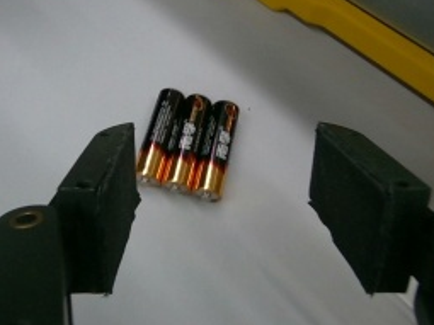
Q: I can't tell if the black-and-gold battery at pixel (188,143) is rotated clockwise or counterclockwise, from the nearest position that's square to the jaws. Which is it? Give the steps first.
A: Ends: upper (200,94); lower (176,191)
Axis, lower to upper (right, down, forward): (0.19, -0.92, 0.35)
Fingers: (-0.06, -0.40, 0.92)
Result: CW
